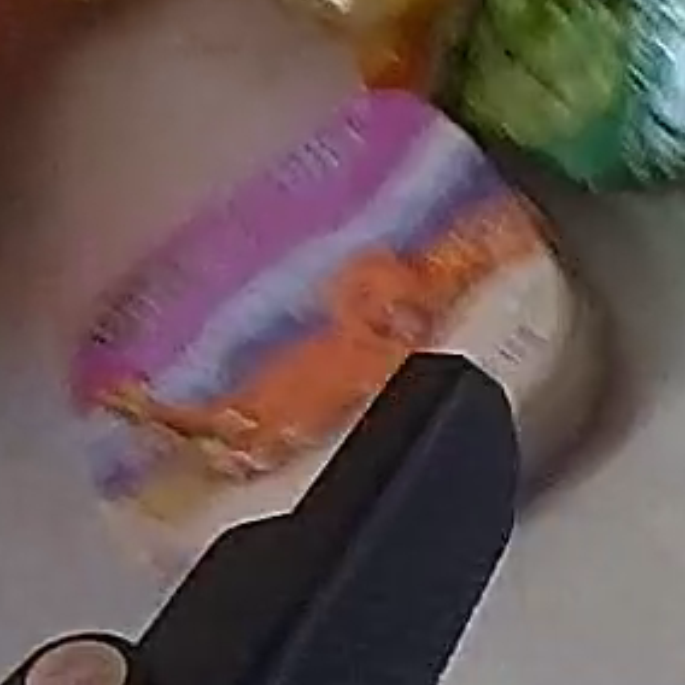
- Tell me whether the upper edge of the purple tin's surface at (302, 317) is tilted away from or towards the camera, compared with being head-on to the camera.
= Away
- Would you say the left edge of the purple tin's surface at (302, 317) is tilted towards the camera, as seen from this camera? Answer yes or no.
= No
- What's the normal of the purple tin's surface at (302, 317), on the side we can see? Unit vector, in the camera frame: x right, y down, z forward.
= x=-0.45, y=-0.39, z=-0.80
